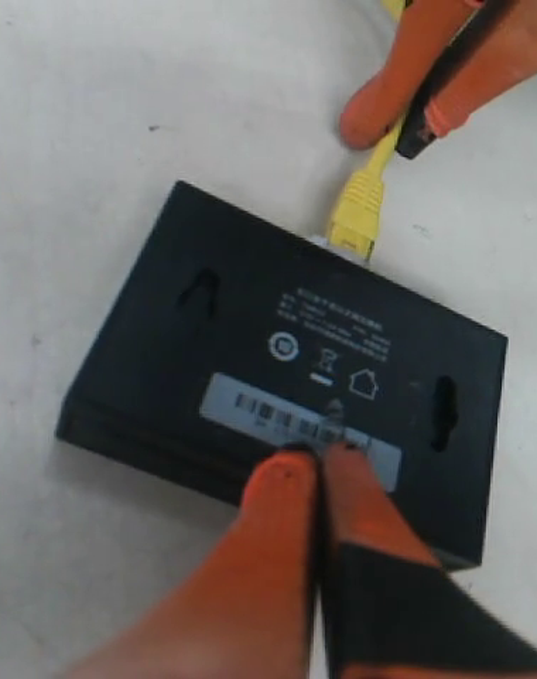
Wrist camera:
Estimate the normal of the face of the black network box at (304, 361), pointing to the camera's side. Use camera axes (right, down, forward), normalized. (0.33, -0.39, -0.86)
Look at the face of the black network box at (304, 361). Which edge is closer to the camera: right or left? Left
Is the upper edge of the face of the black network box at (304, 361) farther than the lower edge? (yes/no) Yes
